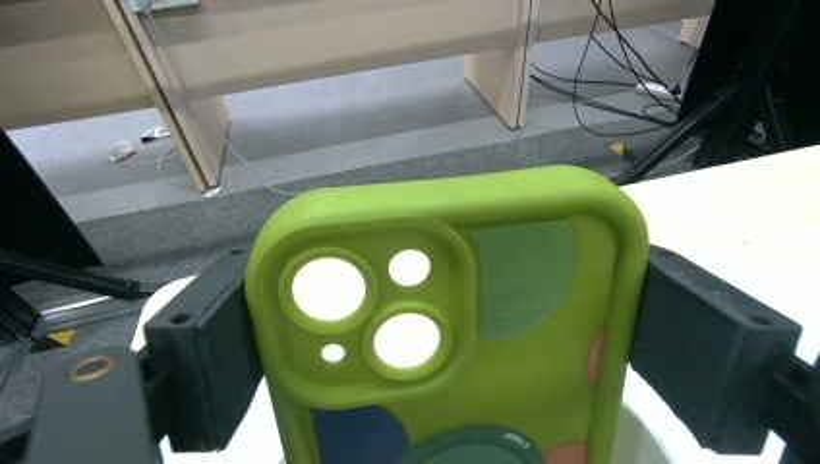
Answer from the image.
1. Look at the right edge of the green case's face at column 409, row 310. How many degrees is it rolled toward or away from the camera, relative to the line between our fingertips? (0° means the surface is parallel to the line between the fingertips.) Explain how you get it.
Normal (right, down, forward): [0.08, 0.34, -0.94]
Line between the fingertips: [1.00, 0.00, 0.00]
Result: 4° away
